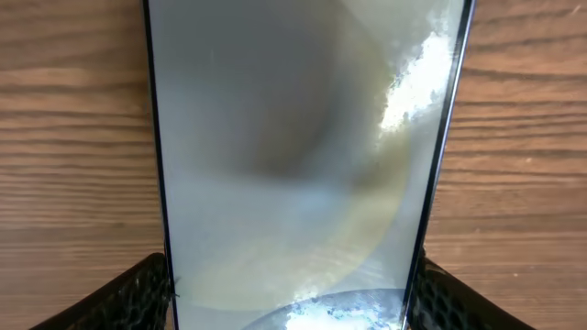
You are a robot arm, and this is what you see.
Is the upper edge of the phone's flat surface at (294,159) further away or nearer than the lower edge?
nearer

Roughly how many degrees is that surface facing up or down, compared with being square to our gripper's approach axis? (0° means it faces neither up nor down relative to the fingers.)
4° up

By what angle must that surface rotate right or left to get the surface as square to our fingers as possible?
turn it 1° right

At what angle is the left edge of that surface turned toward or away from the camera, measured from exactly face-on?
1° away from the camera

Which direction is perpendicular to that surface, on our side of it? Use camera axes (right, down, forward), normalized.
x=-0.03, y=0.37, z=-0.93

